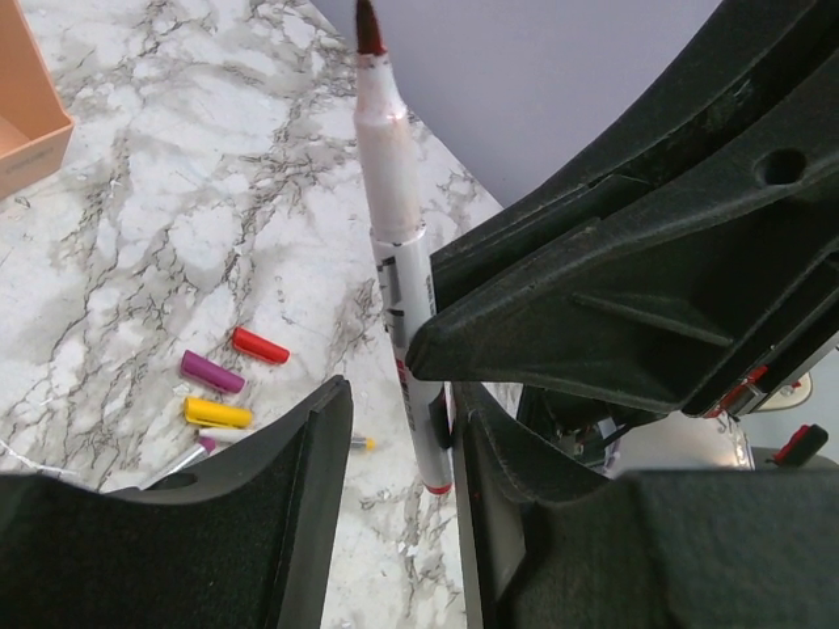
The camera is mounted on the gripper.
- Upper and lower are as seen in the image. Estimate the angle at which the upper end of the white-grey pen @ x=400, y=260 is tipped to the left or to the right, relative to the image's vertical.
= 8 deg left
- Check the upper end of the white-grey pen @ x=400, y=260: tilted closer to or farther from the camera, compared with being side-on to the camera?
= Closer
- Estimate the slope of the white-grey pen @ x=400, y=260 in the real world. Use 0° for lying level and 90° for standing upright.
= 43 deg
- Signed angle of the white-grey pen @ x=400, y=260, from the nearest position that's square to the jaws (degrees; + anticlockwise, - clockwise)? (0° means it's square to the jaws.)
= 5
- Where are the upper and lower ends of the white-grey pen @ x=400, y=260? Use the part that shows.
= x=362, y=0 and x=435, y=494
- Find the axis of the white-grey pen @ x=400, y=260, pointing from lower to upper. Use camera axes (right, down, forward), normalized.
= (-0.09, -0.72, -0.69)
